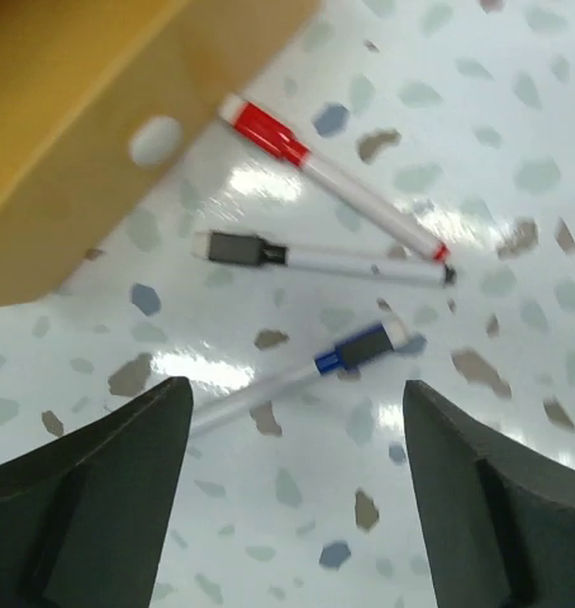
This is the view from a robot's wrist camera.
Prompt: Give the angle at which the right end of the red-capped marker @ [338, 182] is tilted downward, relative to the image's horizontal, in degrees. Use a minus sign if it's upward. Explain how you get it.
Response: Ends: right [447, 259]; left [223, 103]
Result: 35

